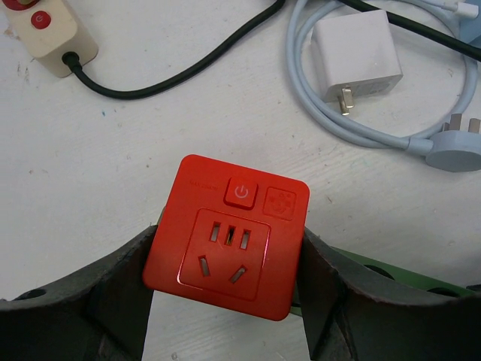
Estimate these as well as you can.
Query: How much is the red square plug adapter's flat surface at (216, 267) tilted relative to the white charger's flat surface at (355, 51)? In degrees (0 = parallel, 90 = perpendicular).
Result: 11 degrees
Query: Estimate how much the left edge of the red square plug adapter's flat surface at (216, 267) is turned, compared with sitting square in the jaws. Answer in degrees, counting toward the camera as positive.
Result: 0
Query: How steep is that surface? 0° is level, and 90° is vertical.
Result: 9 degrees
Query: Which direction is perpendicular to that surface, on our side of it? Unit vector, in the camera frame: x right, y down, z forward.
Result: [0.01, -0.32, -0.95]
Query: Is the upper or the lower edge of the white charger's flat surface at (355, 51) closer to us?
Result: lower
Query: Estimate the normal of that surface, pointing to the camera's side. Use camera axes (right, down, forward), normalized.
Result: [-0.11, -0.17, -0.98]
